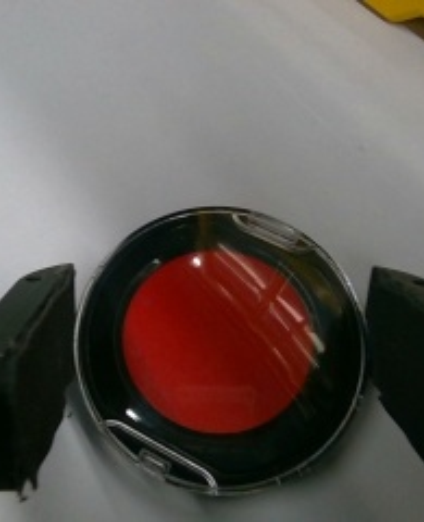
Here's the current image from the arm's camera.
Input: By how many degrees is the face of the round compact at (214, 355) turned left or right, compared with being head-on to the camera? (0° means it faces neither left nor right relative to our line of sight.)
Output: right by 3°
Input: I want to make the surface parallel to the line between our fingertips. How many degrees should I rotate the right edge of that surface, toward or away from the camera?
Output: turn it away from the camera by 2°
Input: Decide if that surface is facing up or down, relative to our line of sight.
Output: up
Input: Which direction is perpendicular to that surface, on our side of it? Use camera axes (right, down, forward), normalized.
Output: [0.05, -0.39, -0.92]
